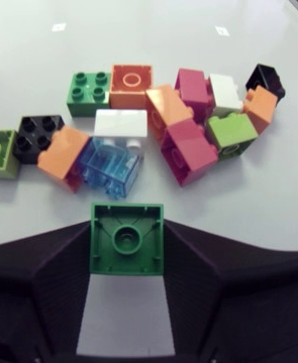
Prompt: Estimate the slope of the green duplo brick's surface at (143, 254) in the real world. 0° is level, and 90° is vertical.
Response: 2°.

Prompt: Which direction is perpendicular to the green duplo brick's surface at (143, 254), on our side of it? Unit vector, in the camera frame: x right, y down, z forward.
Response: (0.09, -0.35, -0.93)

